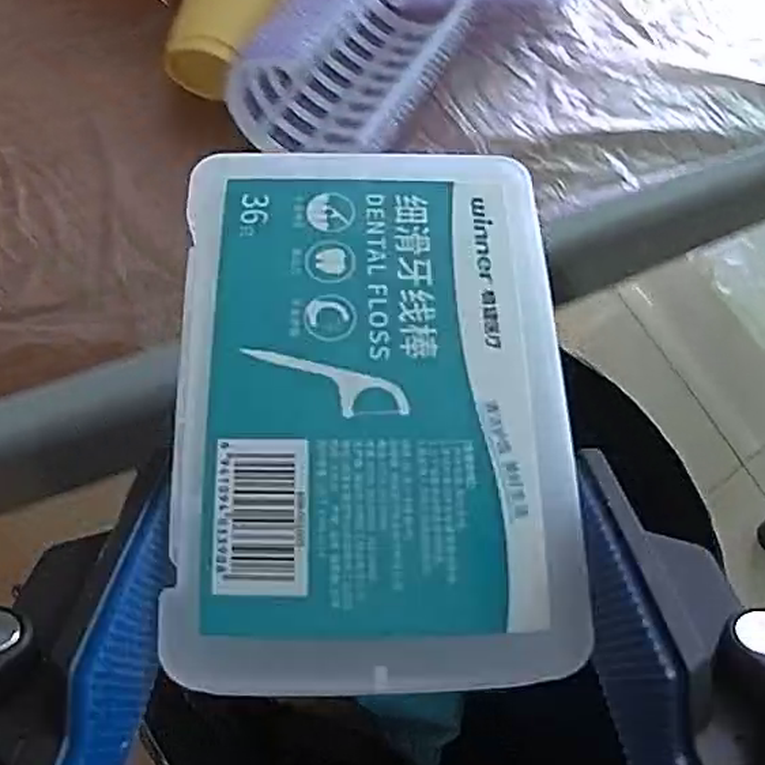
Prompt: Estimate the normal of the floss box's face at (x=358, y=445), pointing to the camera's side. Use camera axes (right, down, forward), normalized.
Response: x=0.07, y=-0.40, z=-0.91

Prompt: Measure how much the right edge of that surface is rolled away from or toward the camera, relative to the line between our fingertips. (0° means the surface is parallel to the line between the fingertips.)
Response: 3° away.

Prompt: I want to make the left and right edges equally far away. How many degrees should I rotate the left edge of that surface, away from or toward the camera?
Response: Turn it 3° away from the camera.

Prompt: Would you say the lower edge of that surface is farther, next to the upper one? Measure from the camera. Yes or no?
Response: No.

